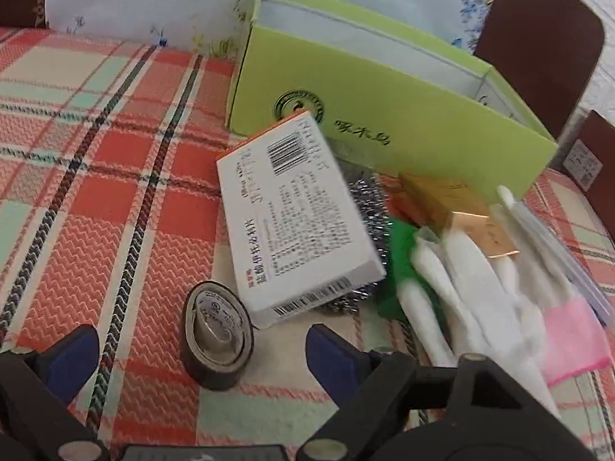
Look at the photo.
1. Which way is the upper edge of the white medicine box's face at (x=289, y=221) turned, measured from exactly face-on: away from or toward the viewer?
away from the viewer
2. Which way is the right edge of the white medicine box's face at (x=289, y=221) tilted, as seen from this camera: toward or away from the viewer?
toward the viewer
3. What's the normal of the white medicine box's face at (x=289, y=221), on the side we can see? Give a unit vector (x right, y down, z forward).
(-0.38, -0.50, -0.78)
